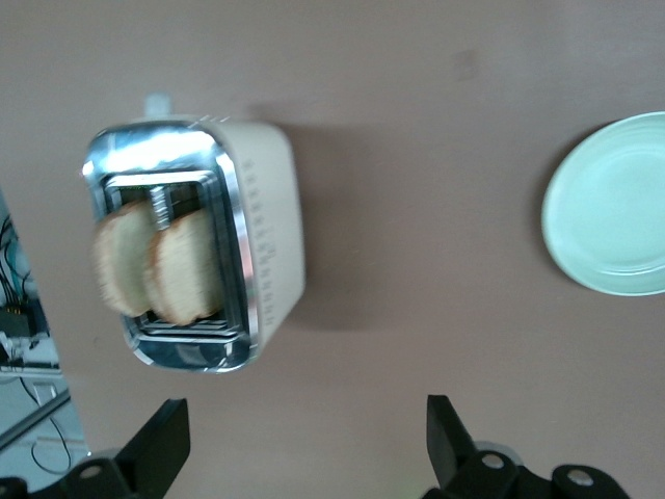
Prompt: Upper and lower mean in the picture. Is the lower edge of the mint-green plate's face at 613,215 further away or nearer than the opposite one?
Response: Further away

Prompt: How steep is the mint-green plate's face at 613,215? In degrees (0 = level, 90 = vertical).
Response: 2°

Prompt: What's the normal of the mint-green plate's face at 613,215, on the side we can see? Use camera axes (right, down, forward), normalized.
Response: x=-0.18, y=0.27, z=-0.95

